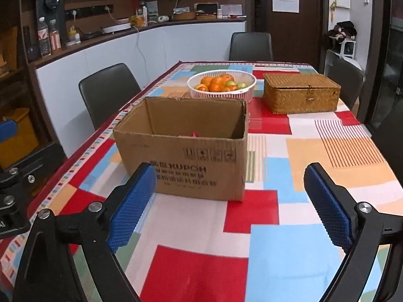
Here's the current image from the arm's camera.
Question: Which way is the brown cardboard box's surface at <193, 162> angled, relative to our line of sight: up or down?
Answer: Down.

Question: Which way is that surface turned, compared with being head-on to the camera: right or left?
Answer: Left.

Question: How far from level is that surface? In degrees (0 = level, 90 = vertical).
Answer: 90°.

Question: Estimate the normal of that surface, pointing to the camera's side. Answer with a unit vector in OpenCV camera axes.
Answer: x=-0.22, y=0.64, z=-0.74

